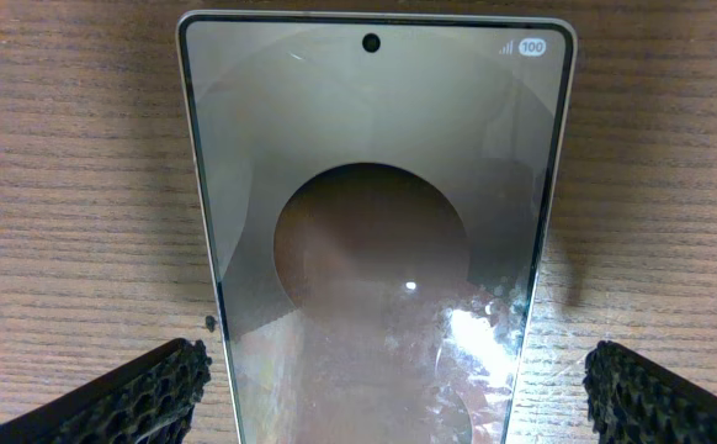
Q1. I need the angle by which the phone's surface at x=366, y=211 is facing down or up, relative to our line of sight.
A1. 21° down

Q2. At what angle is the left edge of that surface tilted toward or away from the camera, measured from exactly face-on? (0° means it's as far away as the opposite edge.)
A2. 6° away from the camera

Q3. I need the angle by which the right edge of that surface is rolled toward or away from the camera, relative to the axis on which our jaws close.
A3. 2° toward the camera

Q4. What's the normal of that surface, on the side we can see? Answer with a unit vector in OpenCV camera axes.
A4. x=-0.12, y=0.38, z=-0.92

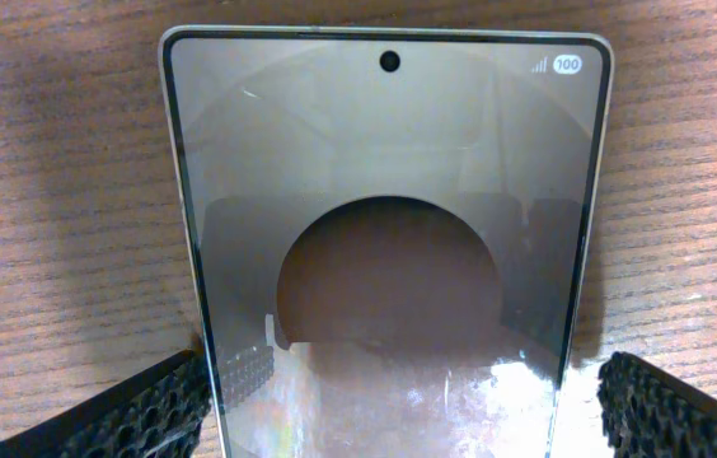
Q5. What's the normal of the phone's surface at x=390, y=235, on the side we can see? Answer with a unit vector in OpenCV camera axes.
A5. x=-0.05, y=0.29, z=-0.95

